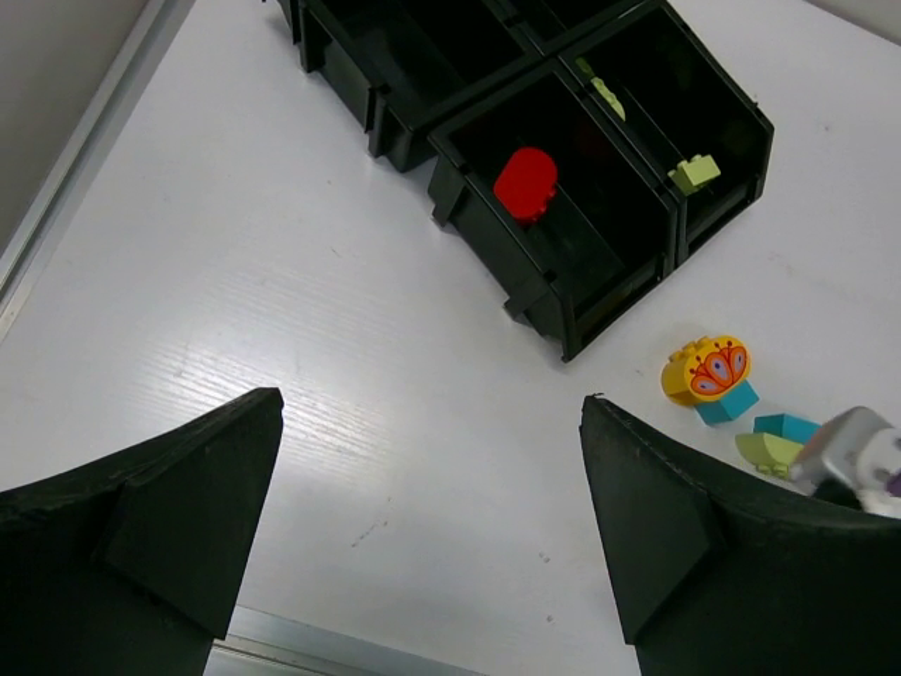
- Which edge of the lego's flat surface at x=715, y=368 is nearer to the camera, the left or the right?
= left
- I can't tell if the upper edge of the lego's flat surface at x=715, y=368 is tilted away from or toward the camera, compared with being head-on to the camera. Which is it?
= away
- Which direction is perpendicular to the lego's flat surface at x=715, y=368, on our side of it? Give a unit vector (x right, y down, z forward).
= x=0.19, y=-0.23, z=-0.95
